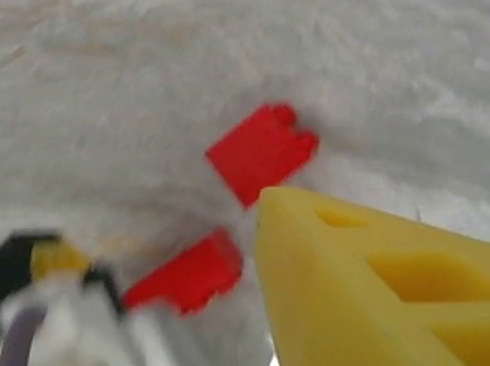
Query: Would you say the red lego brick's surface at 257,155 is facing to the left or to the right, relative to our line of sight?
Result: Left.
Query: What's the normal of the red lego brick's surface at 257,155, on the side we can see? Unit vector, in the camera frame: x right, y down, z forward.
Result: (-0.20, 0.09, -0.98)
